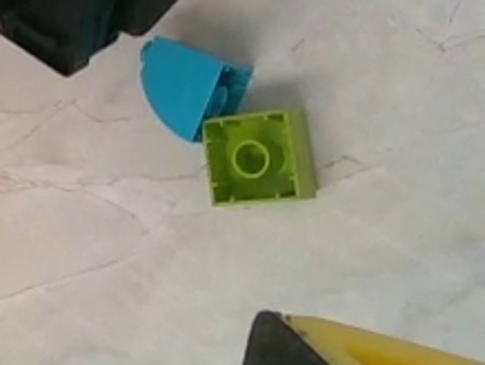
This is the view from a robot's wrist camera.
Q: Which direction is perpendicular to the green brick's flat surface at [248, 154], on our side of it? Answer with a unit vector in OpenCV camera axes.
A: (-0.18, 0.15, -0.97)
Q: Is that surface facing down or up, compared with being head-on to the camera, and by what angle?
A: down by 7°
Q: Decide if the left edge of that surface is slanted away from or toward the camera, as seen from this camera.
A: away
